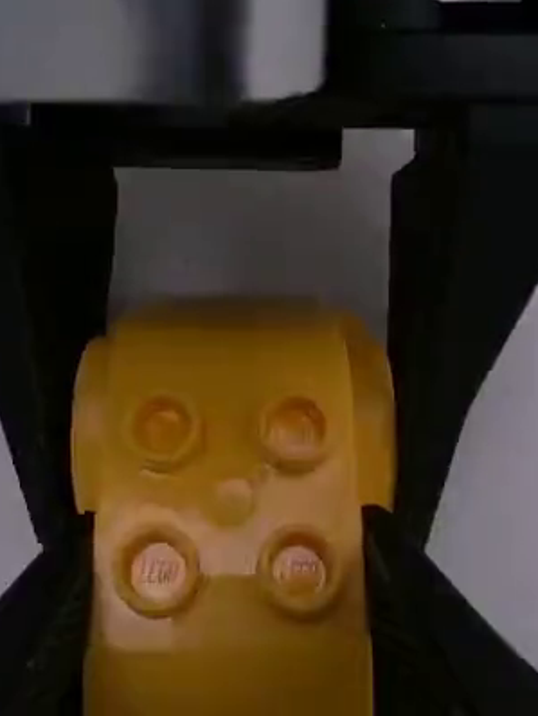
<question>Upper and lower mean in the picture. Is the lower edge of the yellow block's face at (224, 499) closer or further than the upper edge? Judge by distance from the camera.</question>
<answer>Closer.</answer>
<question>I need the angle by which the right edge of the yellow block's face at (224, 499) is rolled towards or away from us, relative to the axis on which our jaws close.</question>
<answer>Away by 1°.</answer>
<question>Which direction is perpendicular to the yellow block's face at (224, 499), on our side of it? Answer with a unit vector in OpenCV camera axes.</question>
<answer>[0.04, -0.34, -0.94]</answer>
